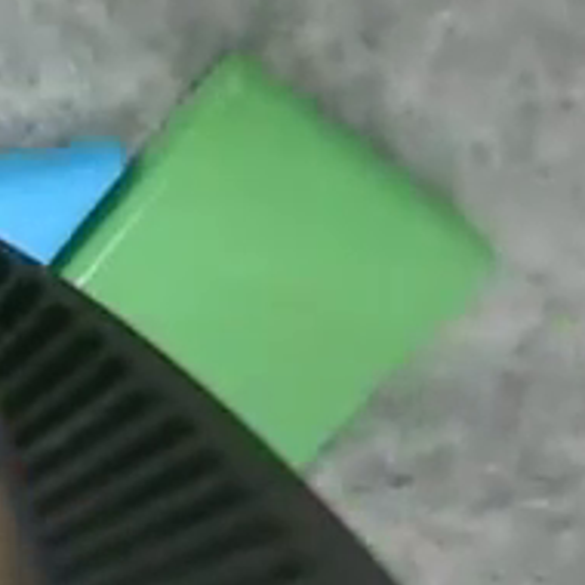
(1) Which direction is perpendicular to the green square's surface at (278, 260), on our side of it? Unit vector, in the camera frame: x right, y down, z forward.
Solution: x=0.15, y=0.47, z=-0.87
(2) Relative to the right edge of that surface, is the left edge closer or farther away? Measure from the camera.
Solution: Closer.
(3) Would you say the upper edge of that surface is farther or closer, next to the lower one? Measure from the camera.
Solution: Closer.
